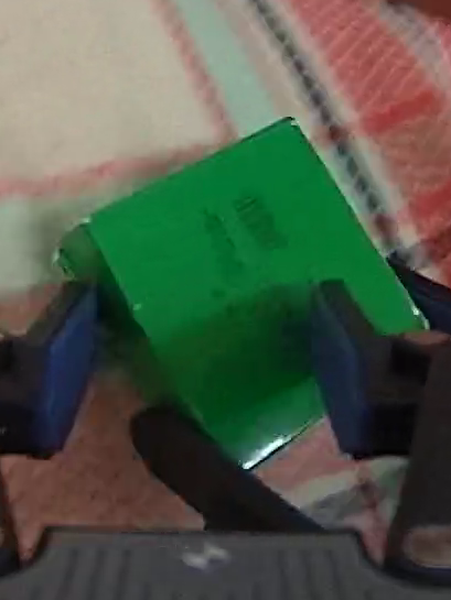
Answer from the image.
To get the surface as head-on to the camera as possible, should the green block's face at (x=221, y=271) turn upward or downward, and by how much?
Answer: Turn it 18 deg down.
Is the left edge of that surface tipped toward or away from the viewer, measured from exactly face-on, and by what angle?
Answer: 17 deg toward.
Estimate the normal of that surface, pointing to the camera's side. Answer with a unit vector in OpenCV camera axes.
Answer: (0.28, -0.26, -0.92)
